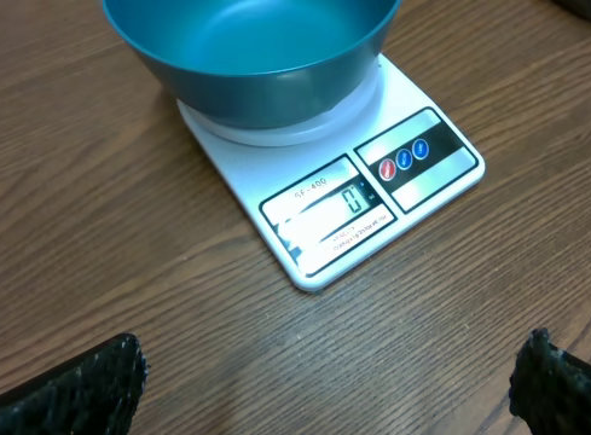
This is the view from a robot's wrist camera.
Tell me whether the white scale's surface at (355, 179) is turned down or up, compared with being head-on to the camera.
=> up
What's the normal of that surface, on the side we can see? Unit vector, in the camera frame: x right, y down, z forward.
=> x=-0.01, y=-0.37, z=-0.93
